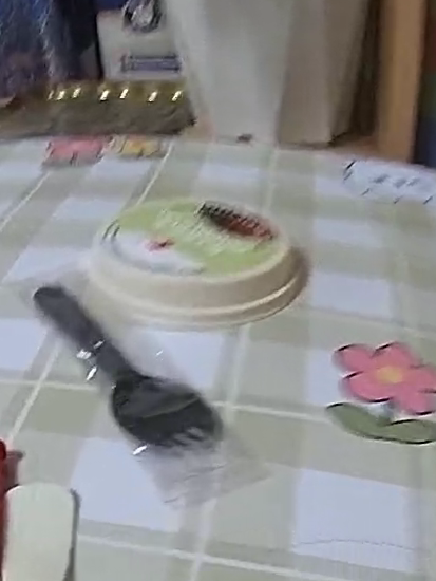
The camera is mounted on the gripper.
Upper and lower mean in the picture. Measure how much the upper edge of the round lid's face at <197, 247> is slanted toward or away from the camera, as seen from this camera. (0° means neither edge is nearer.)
Away from the camera by 61 deg
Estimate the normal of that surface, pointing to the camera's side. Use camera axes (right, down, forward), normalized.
x=0.02, y=-0.84, z=-0.54
